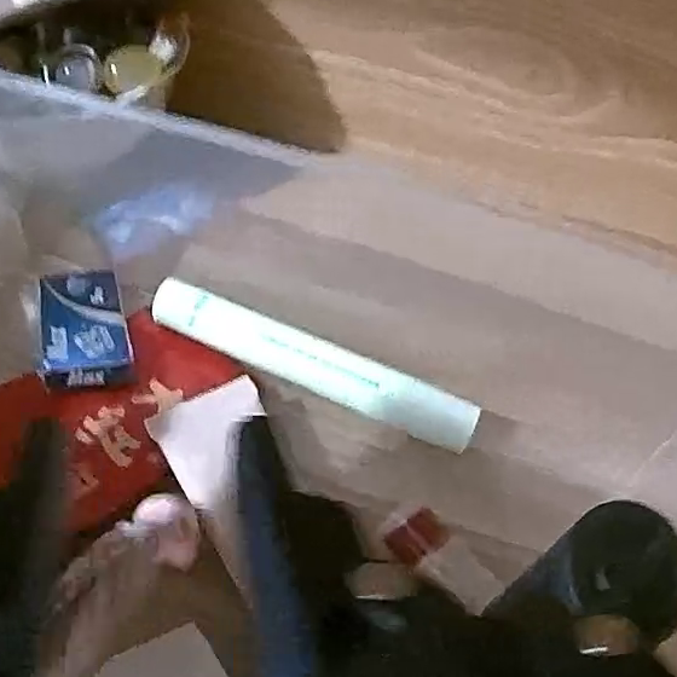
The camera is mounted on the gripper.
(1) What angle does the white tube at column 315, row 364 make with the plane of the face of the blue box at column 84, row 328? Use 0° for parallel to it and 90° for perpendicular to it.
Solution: 4°
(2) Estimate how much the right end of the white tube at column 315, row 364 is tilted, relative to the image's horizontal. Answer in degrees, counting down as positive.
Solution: 23
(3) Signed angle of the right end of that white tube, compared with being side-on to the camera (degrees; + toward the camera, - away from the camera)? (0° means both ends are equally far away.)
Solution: 8
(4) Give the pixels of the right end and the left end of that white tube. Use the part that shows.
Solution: column 474, row 431 and column 155, row 295
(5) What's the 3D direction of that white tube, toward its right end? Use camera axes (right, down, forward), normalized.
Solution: x=0.92, y=0.38, z=-0.12
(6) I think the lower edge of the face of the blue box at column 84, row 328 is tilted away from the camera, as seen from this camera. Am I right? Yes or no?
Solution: no
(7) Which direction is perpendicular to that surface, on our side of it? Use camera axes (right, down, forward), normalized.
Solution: x=0.14, y=-0.73, z=-0.66
